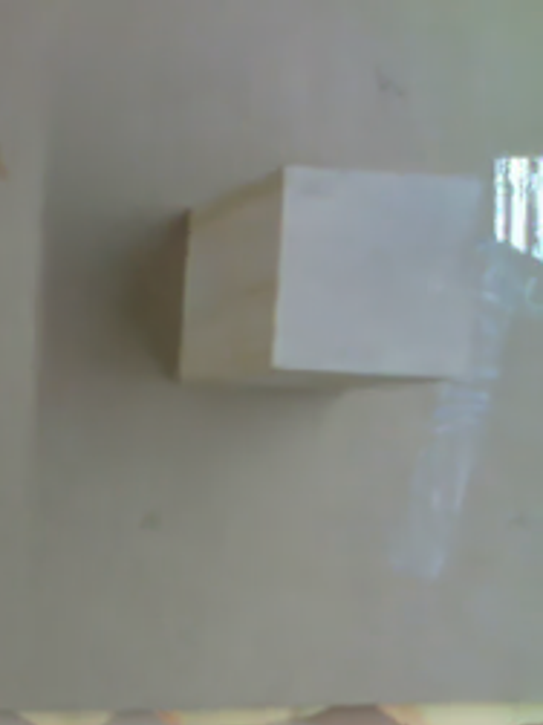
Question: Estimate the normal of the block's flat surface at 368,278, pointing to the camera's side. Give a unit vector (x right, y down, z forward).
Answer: (0.50, -0.07, -0.87)

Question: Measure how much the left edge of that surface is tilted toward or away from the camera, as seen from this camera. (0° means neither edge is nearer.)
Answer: toward by 33 deg

